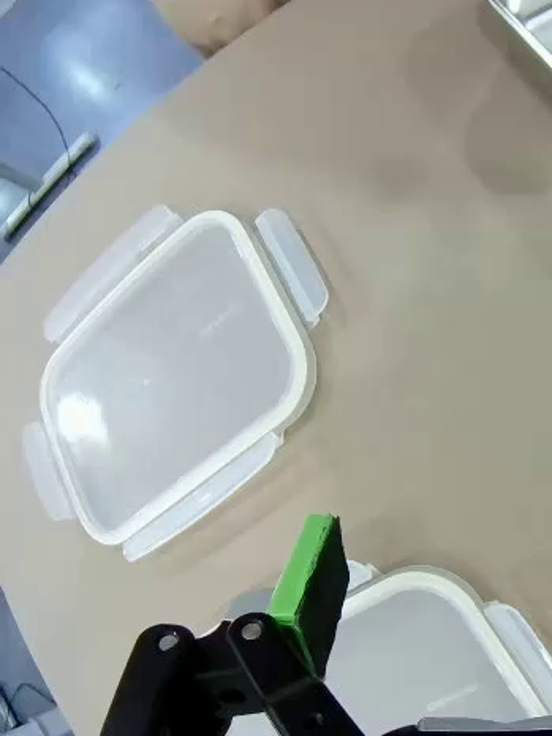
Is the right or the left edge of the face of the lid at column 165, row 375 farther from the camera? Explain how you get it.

Normal (right, down, forward): (-0.48, -0.11, -0.87)
Result: left

